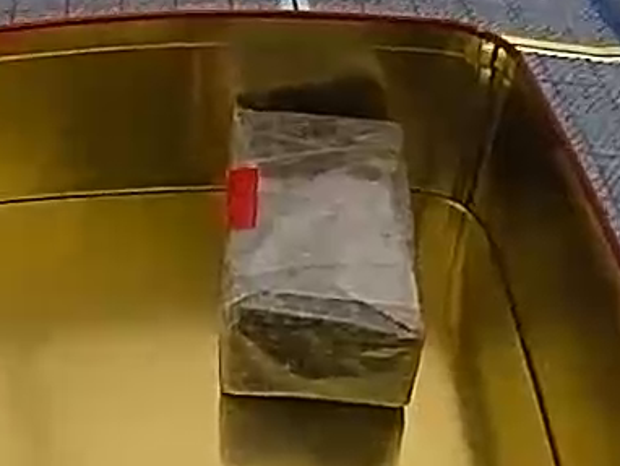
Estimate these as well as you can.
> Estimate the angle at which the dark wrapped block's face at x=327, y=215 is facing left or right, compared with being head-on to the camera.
right by 7°
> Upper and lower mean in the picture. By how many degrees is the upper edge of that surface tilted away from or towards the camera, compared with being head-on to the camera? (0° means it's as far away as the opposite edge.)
away by 49°
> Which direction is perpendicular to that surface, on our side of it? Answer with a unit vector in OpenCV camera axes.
[0.06, -0.74, -0.67]
